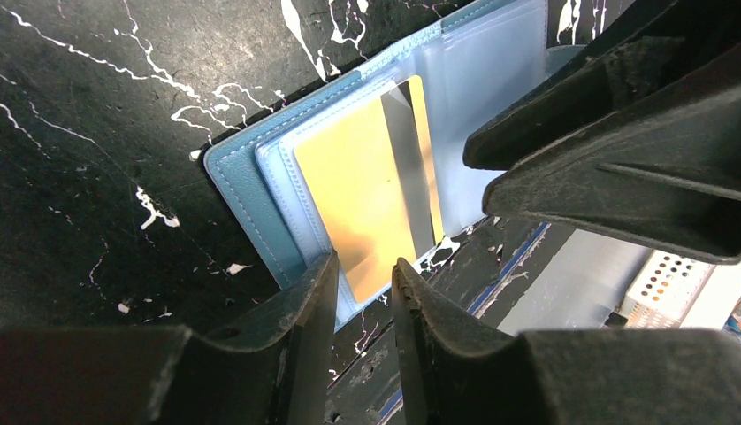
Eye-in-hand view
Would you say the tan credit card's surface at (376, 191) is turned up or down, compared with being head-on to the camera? Down.
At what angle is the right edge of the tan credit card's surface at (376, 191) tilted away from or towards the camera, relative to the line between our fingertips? Away from the camera by 37°.
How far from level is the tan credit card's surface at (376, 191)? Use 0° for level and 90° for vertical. 2°.
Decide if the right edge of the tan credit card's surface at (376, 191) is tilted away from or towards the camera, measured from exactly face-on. Away from the camera.
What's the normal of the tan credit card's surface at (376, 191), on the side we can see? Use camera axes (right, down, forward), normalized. x=0.61, y=0.36, z=-0.70
